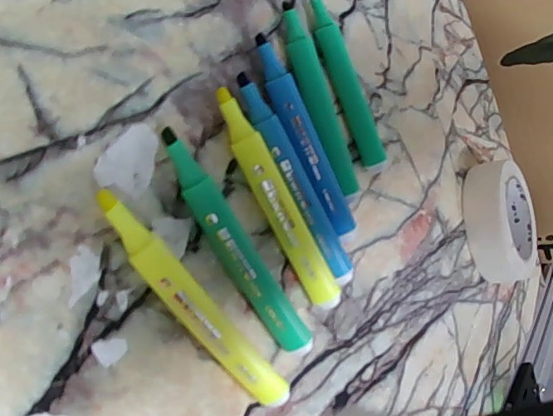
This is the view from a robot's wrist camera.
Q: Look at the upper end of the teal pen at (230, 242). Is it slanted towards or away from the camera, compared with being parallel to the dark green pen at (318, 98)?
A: towards the camera
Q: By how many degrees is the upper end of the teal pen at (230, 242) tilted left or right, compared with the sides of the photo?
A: 32 degrees left
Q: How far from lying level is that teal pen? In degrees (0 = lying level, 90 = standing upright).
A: 0 degrees
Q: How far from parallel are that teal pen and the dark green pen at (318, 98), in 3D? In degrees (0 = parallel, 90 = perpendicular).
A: 17 degrees
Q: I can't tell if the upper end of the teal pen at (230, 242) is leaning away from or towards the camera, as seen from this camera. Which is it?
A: towards the camera
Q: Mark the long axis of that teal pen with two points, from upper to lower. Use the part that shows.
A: (164, 128) and (302, 353)
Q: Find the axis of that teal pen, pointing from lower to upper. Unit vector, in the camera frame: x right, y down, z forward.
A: [-0.47, -0.82, -0.32]
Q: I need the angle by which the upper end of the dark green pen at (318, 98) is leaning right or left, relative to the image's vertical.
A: 20 degrees left
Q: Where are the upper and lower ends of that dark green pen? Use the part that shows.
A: (284, 2) and (353, 196)
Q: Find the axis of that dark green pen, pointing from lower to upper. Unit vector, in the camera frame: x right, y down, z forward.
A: [-0.35, -0.93, -0.07]
